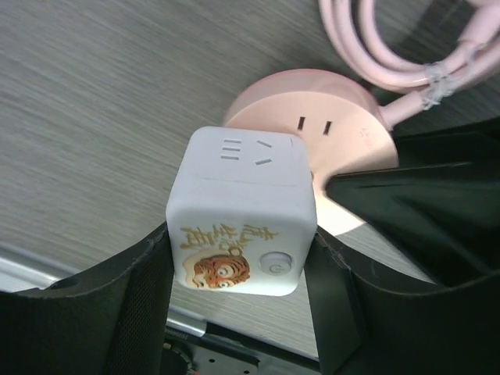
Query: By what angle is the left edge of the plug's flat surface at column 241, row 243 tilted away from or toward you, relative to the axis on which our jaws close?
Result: away from me by 2 deg
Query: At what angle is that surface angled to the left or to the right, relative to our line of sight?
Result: to the left by 4 deg
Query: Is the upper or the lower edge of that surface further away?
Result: the lower edge
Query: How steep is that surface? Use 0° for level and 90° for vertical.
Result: 4 deg
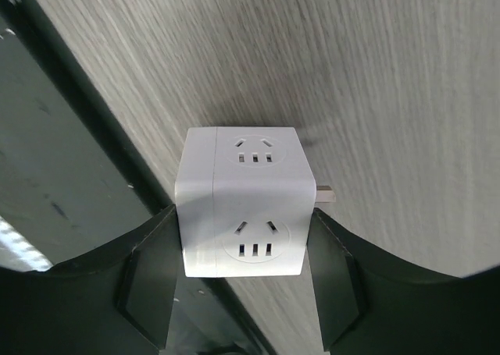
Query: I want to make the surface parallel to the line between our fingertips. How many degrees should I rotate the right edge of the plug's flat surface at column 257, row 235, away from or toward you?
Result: turn it toward me by 4 deg
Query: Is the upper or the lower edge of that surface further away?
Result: the lower edge
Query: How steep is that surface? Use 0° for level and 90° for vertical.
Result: 5 deg
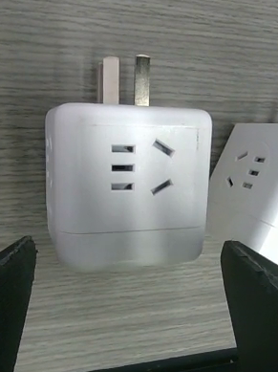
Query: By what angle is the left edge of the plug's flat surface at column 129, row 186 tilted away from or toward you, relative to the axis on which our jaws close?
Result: toward me by 17 deg
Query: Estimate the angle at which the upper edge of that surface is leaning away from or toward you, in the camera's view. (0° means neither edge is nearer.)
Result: toward me by 7 deg
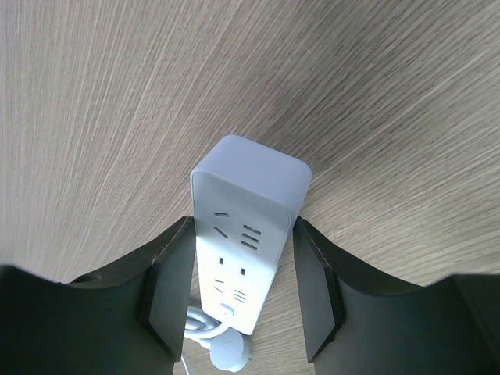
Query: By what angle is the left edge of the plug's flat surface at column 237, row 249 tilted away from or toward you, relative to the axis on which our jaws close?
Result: away from me by 22 deg
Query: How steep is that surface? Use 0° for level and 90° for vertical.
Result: 13 deg
